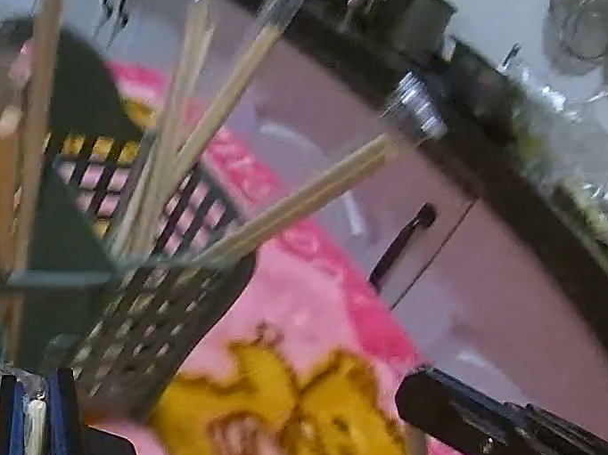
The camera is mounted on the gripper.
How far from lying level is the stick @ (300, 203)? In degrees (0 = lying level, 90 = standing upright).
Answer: 68 degrees
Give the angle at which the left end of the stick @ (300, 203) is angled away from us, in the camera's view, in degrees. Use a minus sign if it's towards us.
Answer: 26
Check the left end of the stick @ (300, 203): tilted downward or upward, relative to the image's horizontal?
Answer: Downward
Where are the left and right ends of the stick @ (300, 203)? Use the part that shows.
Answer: (199, 267) and (397, 137)
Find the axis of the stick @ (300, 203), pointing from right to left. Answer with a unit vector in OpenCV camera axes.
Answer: [-0.78, 0.46, 0.43]
